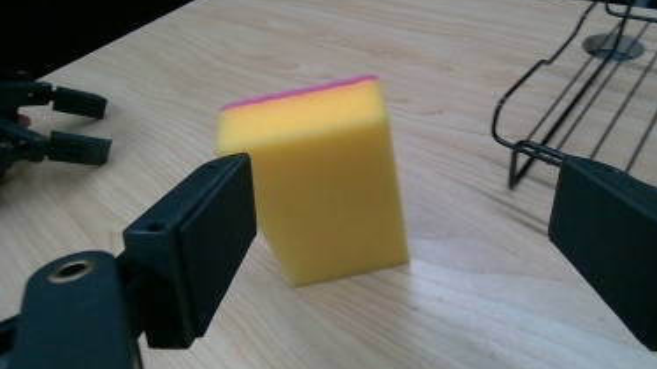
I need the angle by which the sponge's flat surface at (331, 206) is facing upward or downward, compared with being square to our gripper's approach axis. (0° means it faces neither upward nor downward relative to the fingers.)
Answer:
25 degrees downward
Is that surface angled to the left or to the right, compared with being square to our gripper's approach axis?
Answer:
to the right
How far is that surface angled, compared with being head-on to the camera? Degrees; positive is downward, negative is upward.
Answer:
49
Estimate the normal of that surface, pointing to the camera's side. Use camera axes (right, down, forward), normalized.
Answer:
[0.08, 0.72, -0.69]
